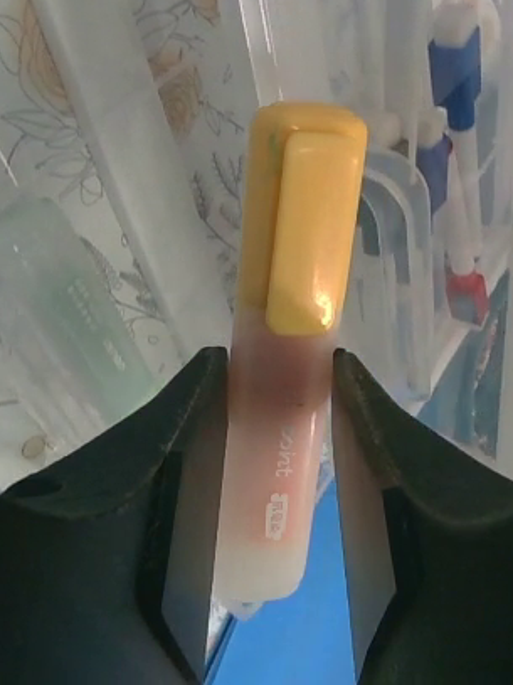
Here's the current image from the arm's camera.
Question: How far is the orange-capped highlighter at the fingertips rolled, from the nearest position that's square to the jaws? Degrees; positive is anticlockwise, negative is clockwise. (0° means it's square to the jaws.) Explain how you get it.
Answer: Ends: upper 312,102; lower 256,604
Axis, lower to upper (right, down, forward): (0.08, -0.86, -0.50)
Fingers: (0.03, -0.82, 0.57)
Result: -6

